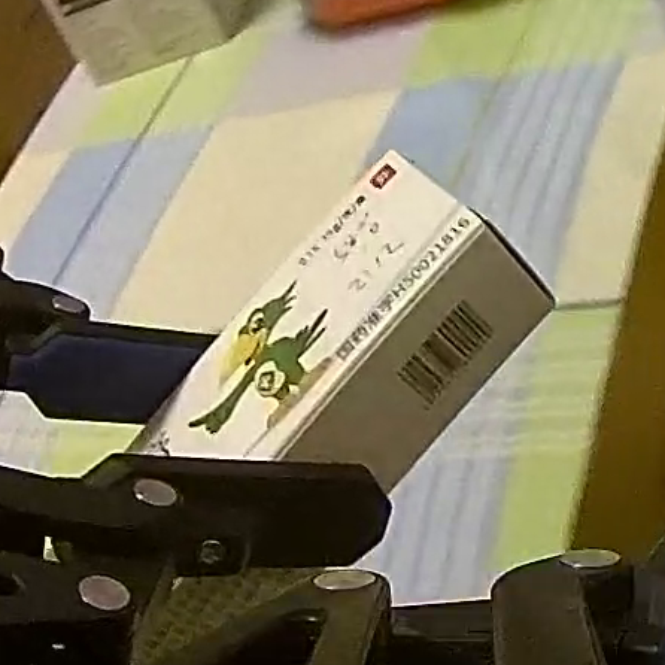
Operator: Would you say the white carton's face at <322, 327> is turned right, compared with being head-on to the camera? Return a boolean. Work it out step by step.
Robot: Normal (right, down, forward): (-0.60, -0.52, -0.61)
Result: false
